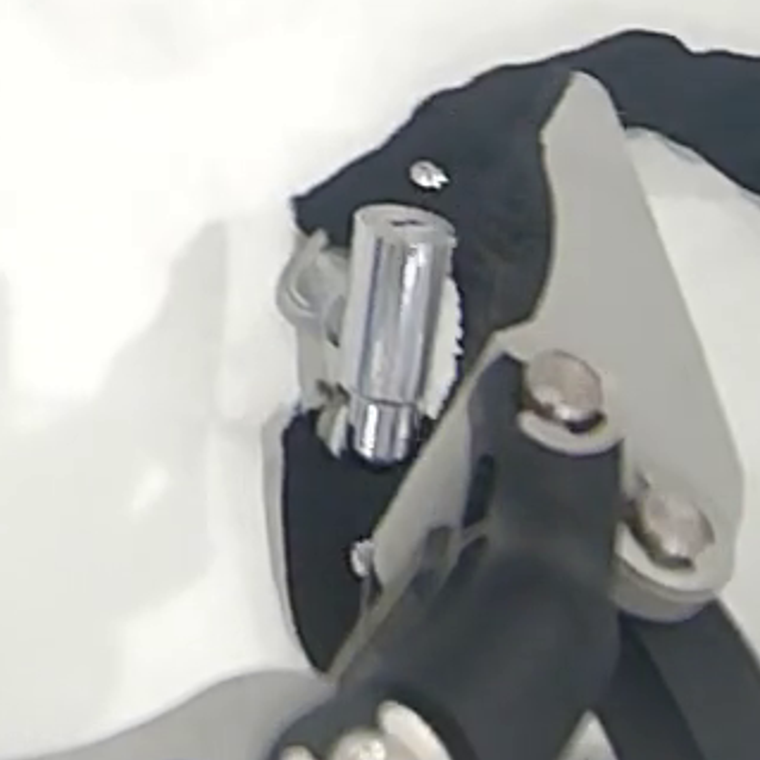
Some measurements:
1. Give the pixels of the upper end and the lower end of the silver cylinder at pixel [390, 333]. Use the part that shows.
[409, 208] and [370, 463]
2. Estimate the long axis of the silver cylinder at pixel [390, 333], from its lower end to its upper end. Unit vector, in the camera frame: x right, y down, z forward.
x=0.18, y=-0.93, z=-0.31
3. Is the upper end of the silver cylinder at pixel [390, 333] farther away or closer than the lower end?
closer
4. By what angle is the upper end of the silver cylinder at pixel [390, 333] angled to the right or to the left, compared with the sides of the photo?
9 degrees to the right
